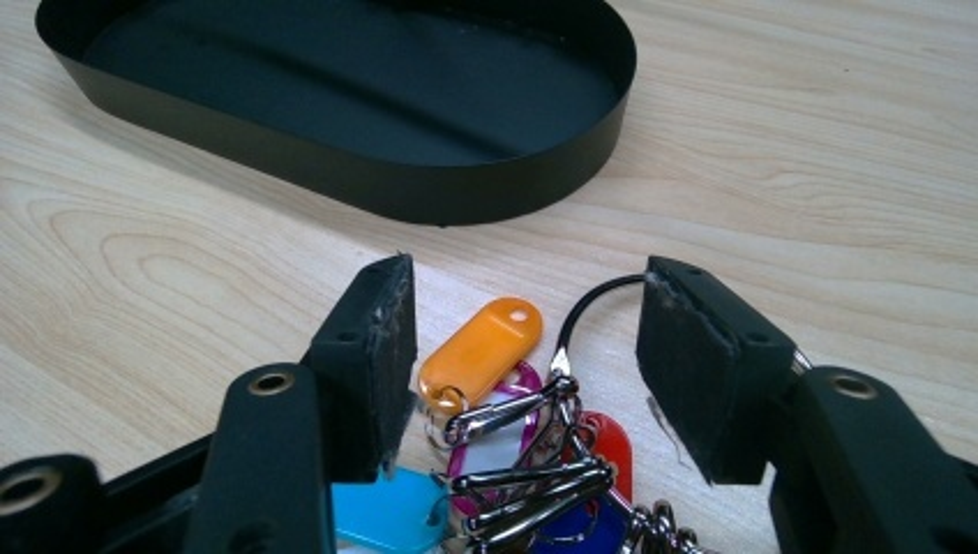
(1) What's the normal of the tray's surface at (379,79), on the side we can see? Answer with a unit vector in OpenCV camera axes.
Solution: (-0.02, -0.59, -0.81)
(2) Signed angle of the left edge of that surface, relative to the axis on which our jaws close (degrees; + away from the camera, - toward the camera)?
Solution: 2
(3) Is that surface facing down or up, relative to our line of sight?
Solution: Up
